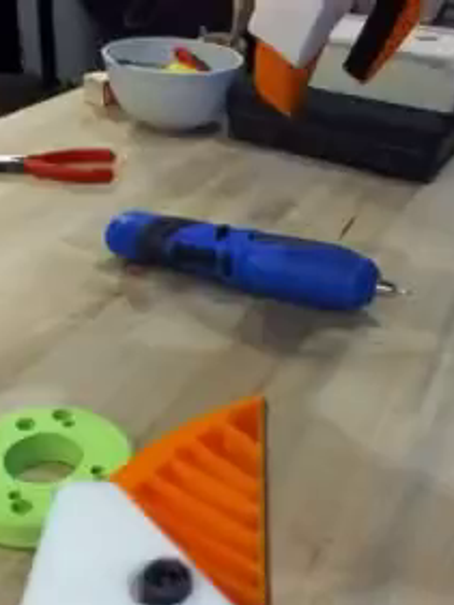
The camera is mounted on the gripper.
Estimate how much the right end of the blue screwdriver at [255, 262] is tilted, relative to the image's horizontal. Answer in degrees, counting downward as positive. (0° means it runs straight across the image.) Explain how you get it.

Ends: right [402, 294]; left [107, 228]
Result: 13

